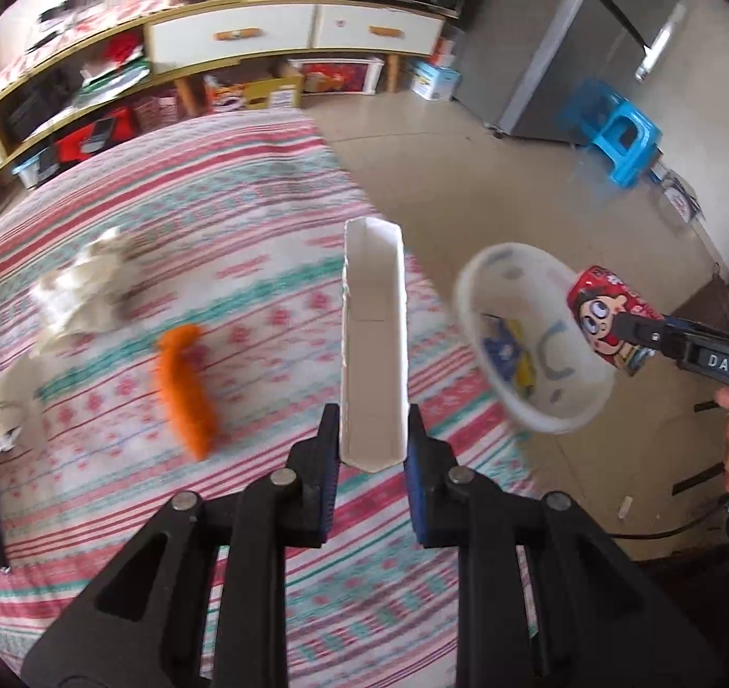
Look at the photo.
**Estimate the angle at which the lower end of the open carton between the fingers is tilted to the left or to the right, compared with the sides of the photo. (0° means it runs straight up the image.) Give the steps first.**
Ends: lower (372, 473); upper (375, 216)
Result: 1 degree to the left

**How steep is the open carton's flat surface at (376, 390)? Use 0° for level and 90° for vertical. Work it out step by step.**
Normal (right, down, forward): [0.06, -0.18, -0.98]
Up: [0.19, -0.38, -0.91]
Result: 14 degrees

